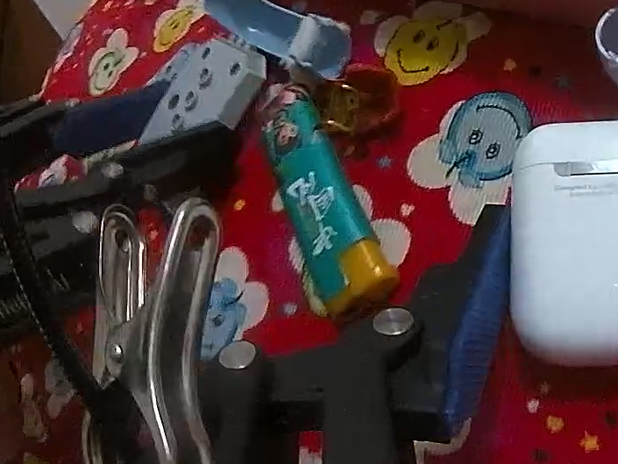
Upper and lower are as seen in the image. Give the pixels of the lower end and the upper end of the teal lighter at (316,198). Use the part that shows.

(363,306) and (278,87)

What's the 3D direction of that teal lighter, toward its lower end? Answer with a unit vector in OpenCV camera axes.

(0.30, 0.79, -0.54)

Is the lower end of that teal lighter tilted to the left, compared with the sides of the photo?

no

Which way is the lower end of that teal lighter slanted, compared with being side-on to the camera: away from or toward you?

toward me

